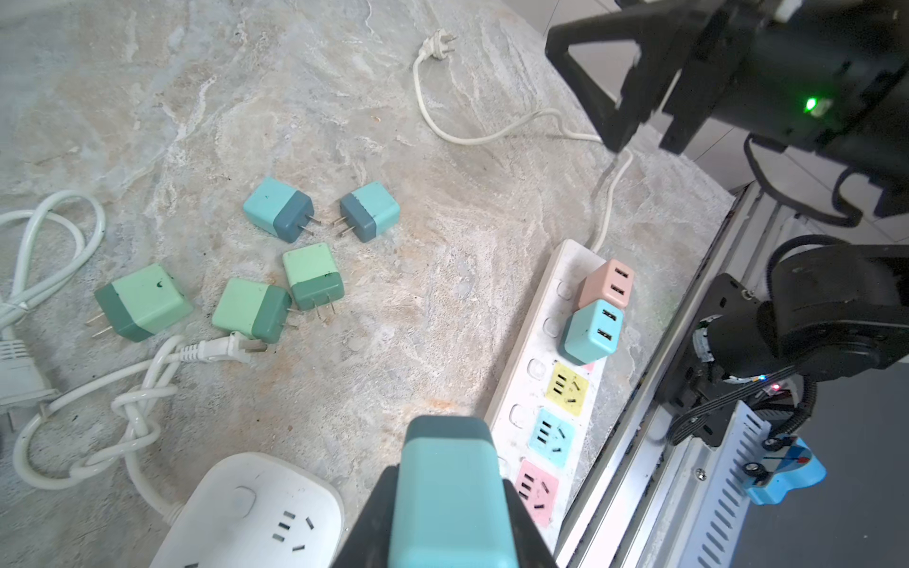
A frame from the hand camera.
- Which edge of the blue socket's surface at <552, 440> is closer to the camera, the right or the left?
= the left edge
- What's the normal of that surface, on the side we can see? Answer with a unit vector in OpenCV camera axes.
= x=0.24, y=-0.41, z=-0.88
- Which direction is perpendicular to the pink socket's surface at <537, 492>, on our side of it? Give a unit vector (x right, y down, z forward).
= x=0.23, y=-0.41, z=-0.88
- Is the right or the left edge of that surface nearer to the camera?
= the left edge
